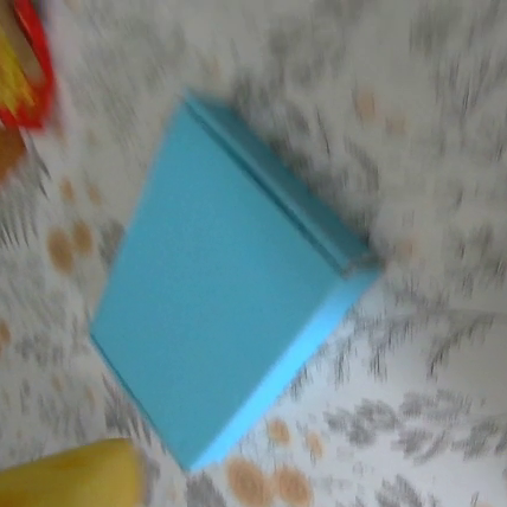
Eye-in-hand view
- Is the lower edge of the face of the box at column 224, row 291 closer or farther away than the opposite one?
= farther away
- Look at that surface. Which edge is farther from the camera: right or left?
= the left edge
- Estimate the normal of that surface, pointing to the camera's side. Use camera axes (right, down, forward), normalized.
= x=-0.66, y=0.15, z=-0.74
